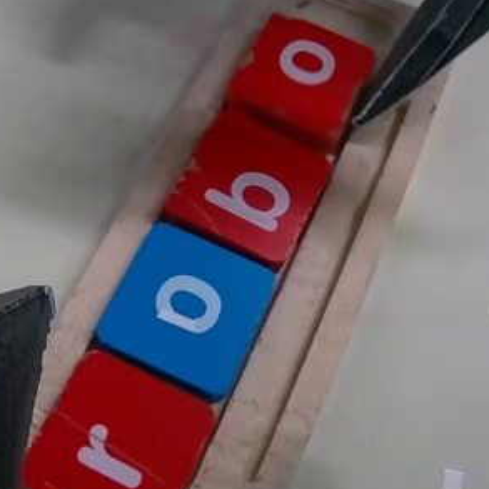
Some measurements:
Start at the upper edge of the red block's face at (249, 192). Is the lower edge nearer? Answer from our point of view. yes
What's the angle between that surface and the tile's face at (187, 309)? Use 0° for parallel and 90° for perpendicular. 1 degree
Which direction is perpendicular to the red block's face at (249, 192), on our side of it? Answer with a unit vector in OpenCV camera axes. x=0.13, y=-0.40, z=-0.91
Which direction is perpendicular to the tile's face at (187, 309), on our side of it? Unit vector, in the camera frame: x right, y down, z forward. x=0.12, y=-0.41, z=-0.90
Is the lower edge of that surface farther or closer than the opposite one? closer
